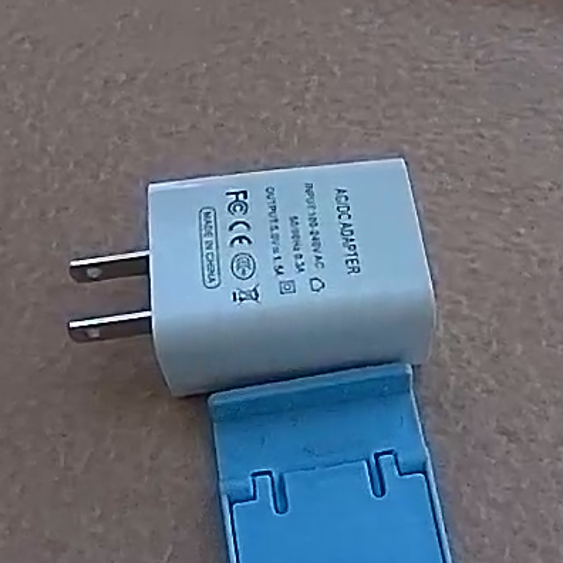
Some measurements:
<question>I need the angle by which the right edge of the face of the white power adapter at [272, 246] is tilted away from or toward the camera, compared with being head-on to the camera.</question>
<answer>toward by 4°</answer>
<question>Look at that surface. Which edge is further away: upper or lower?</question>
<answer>upper</answer>
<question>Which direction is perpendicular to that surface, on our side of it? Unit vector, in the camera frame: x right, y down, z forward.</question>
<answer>(-0.05, -0.56, -0.83)</answer>
